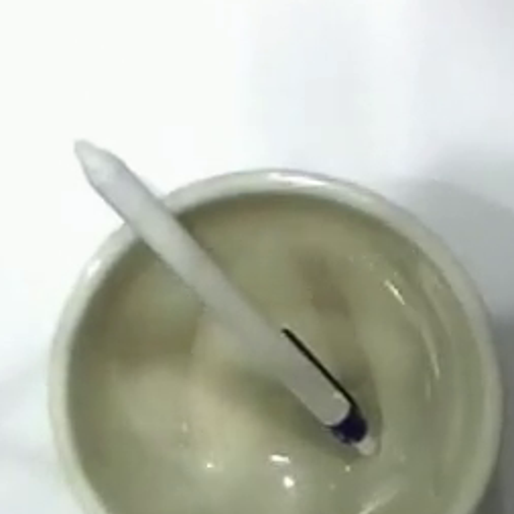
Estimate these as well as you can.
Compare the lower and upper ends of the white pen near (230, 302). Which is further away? lower
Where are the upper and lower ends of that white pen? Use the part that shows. (76, 144) and (374, 450)
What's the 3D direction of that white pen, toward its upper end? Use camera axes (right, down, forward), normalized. x=-0.56, y=-0.60, z=-0.57
